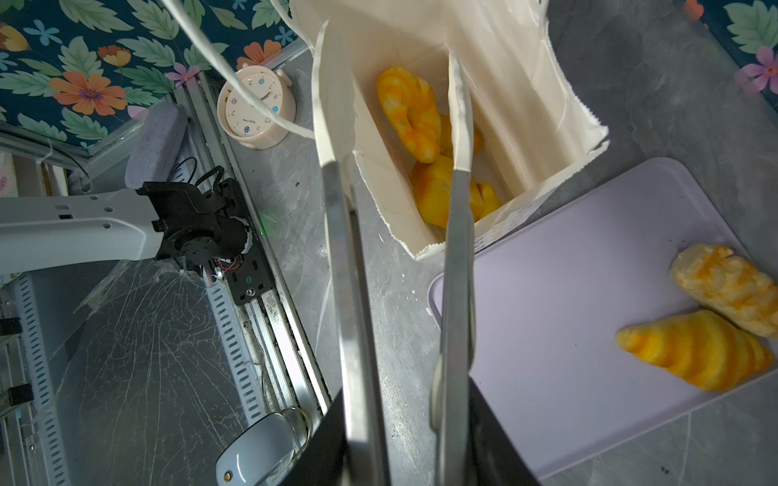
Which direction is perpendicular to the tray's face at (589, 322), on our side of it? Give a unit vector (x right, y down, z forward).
x=-0.23, y=-0.10, z=-0.97
